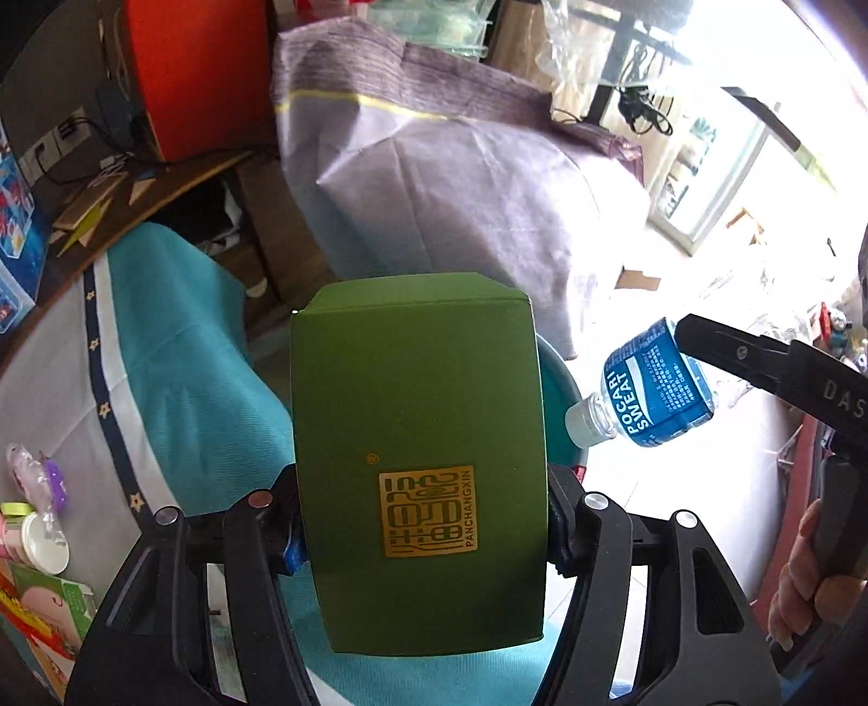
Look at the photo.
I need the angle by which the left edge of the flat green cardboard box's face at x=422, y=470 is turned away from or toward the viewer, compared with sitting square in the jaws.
toward by 1°
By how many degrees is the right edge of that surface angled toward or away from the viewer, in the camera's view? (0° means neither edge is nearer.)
away by 2°
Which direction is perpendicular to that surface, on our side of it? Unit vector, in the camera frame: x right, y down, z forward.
x=0.07, y=-0.15, z=-0.99
